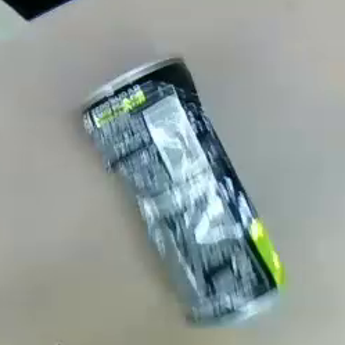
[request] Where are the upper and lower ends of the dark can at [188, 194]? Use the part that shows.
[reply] [126, 73] and [248, 316]
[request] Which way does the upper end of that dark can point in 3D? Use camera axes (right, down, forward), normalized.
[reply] (-0.45, -0.89, -0.01)
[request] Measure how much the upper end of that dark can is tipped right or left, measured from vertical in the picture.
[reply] left by 27 degrees
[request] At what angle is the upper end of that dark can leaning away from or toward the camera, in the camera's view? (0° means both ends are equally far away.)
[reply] toward the camera by 4 degrees
